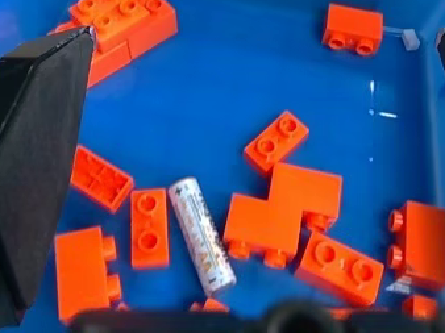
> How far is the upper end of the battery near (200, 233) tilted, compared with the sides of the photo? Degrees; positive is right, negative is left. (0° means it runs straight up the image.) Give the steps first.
Ends: upper (179, 180); lower (222, 290)
Result: -21
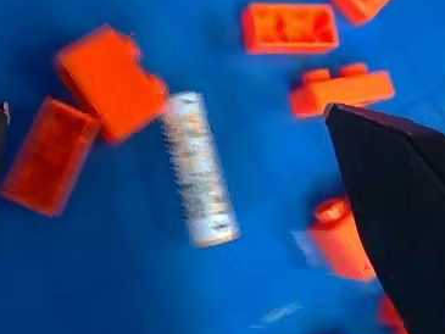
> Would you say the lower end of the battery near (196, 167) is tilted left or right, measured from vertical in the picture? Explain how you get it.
Ends: lower (218, 244); upper (176, 94)
Result: Right
